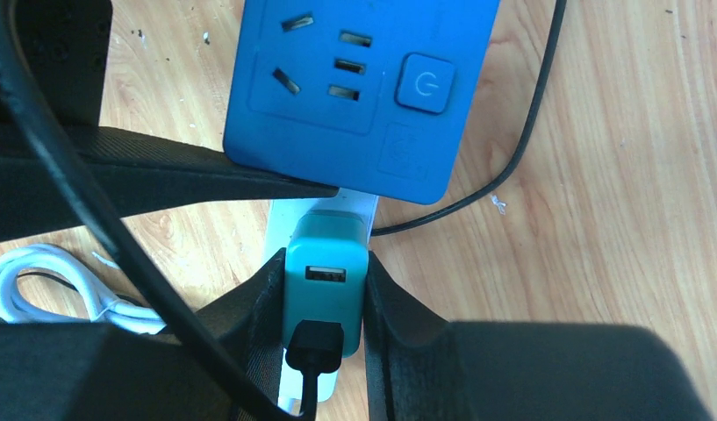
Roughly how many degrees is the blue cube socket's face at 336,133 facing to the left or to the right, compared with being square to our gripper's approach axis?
6 degrees left
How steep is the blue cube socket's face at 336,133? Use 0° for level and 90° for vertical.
11 degrees
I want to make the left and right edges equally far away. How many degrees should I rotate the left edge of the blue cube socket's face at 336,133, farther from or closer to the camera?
turn it 6 degrees closer to the camera
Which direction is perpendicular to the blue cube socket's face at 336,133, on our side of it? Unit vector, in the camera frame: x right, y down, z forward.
x=-0.04, y=0.27, z=-0.96
